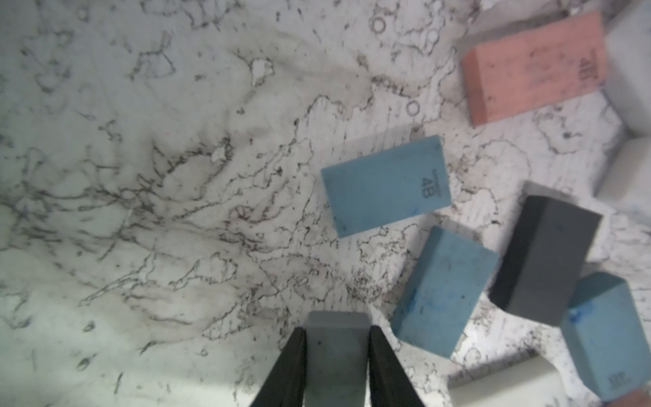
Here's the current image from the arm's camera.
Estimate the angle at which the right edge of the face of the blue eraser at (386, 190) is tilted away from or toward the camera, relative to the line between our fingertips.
0 degrees
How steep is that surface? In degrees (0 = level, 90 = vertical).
1 degree
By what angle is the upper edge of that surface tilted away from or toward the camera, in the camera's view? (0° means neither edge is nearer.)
5 degrees toward
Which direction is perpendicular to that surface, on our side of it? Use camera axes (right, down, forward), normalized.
x=-0.03, y=0.13, z=-0.99
